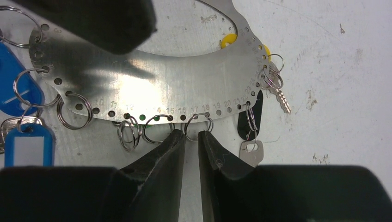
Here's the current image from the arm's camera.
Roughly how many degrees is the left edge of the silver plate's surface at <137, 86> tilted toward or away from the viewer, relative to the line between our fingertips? Toward by 20°.
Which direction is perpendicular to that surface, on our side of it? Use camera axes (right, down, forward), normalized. x=0.36, y=-0.02, z=-0.93
